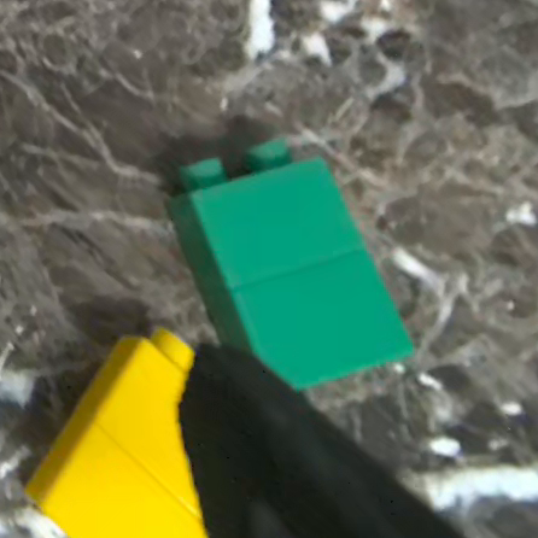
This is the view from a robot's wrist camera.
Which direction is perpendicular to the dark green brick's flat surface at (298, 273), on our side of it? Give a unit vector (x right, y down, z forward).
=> x=0.42, y=-0.09, z=-0.90
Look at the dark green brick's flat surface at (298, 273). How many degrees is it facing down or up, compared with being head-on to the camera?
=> Up by 6°.
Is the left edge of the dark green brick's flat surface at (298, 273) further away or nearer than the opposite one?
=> Nearer.
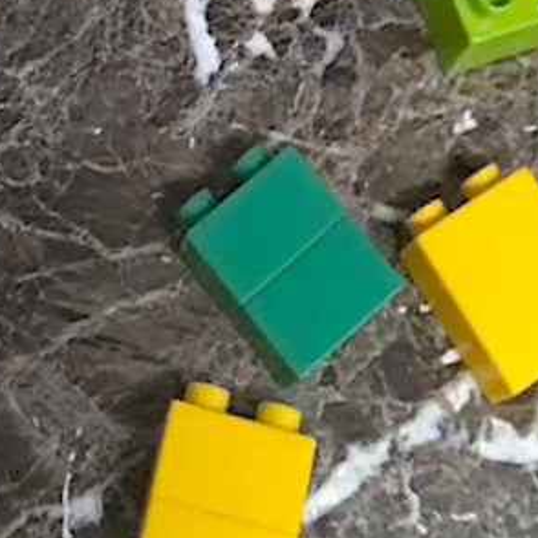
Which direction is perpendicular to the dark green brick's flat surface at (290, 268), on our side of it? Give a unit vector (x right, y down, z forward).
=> x=0.16, y=-0.25, z=-0.95
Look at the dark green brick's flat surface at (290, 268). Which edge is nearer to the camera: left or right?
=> Left.
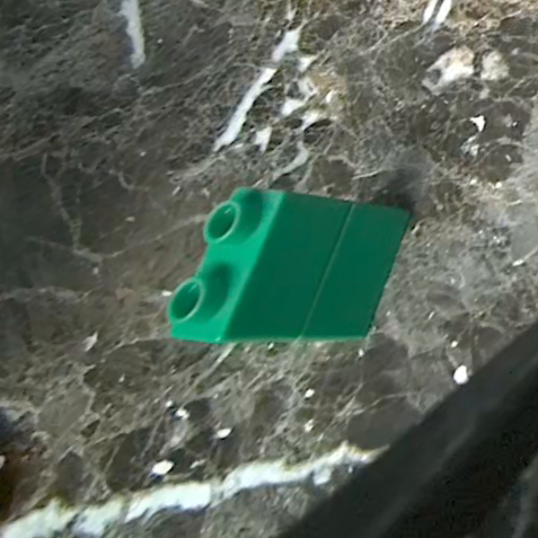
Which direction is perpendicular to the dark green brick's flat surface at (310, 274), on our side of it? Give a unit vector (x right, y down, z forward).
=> x=0.62, y=0.19, z=-0.76
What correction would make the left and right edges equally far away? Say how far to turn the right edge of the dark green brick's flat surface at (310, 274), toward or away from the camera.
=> Turn it toward the camera by 41°.
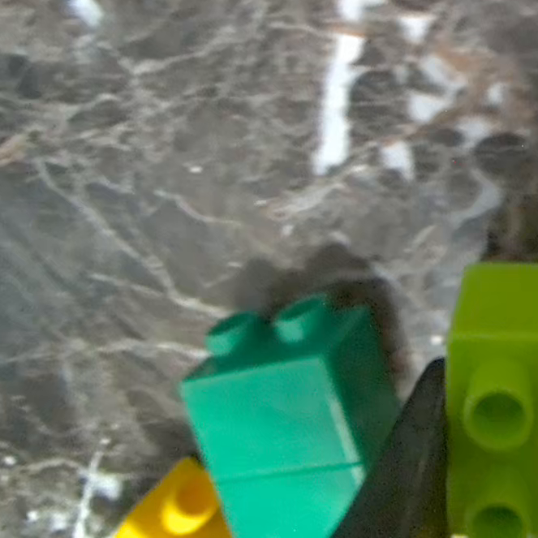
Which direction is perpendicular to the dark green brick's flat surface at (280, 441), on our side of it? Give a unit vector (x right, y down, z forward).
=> x=-0.57, y=0.41, z=-0.71
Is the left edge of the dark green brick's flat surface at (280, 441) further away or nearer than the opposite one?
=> Further away.
